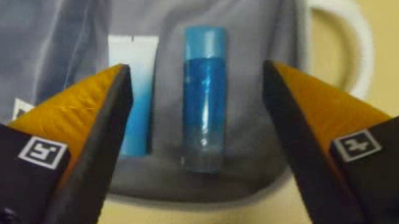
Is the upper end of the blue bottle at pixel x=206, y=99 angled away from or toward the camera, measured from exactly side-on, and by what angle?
toward the camera by 1 degree
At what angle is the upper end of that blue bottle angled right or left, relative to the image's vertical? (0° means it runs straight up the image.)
left by 1 degree
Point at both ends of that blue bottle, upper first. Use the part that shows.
x=205, y=25 and x=207, y=171
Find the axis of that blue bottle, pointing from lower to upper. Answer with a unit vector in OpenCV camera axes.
(-0.01, -1.00, -0.06)
